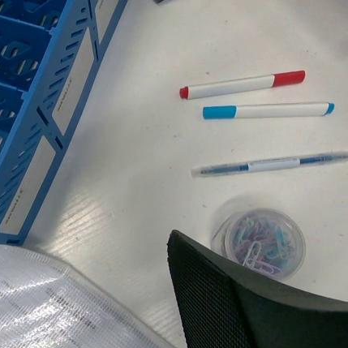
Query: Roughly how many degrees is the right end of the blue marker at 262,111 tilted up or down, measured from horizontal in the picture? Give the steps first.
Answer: Ends: right 334,109; left 202,113
Result: up by 2°
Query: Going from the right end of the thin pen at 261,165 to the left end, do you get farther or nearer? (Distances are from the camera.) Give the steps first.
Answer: Ends: left 191,173; right 347,156
Axis, right to left (right, down, forward): (-0.98, 0.10, -0.14)
Result: nearer
